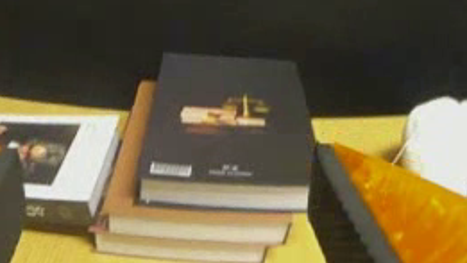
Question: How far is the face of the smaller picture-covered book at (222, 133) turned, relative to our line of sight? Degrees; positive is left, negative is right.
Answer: -7

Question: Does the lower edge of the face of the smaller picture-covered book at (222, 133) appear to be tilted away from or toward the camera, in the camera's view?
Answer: Toward

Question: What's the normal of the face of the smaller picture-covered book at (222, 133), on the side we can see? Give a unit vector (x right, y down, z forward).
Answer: x=0.08, y=-0.81, z=-0.59

